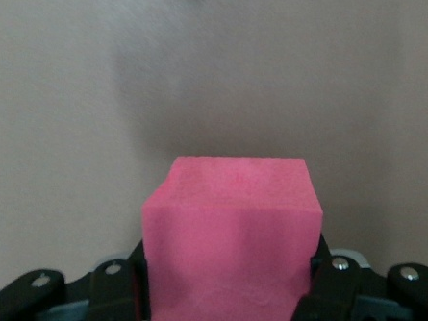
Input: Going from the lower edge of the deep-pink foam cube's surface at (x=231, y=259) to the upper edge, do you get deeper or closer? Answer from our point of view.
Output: Closer.
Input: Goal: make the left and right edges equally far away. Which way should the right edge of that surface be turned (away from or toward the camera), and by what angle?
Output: Turn it away from the camera by 2 degrees.
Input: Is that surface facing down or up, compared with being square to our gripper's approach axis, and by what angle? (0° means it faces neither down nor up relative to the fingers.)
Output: Up by 2 degrees.
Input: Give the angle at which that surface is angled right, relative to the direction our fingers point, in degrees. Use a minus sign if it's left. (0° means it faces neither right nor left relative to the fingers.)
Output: 1
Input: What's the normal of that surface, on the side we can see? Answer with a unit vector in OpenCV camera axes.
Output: x=-0.09, y=0.26, z=-0.96
